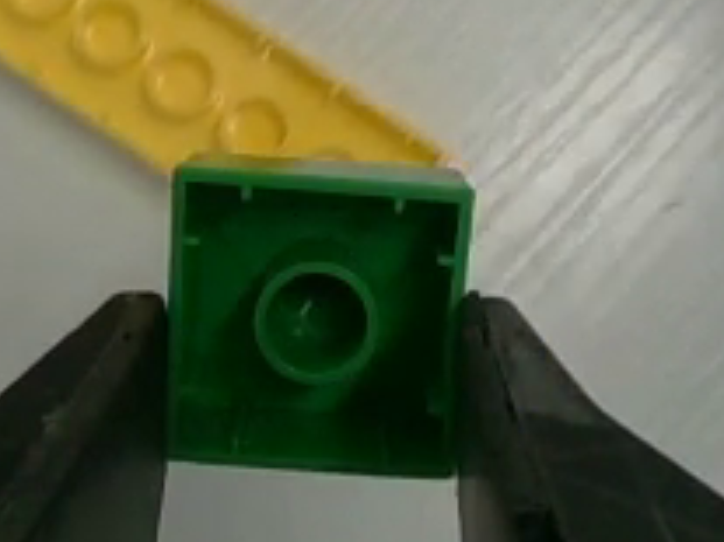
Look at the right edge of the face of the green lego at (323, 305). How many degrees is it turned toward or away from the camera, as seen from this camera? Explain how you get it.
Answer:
Normal (right, down, forward): x=-0.02, y=0.18, z=-0.98
Result: Toward by 3°
